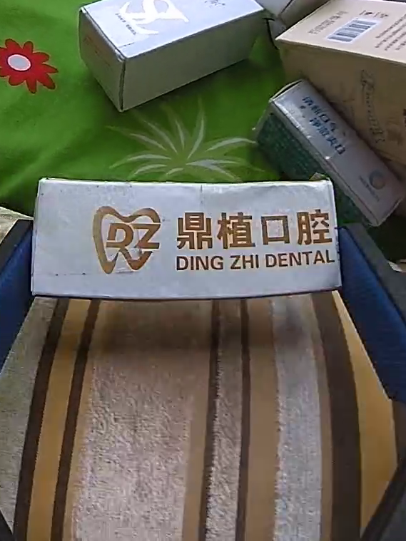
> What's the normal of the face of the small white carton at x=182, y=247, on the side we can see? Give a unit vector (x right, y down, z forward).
x=0.12, y=-0.06, z=-0.99
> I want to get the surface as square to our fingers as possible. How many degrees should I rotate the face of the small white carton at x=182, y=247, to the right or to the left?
Turn it left by 6°
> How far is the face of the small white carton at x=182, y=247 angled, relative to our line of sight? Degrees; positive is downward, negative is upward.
-7
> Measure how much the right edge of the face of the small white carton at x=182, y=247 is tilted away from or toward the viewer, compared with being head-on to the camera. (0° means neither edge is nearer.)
Away by 5°
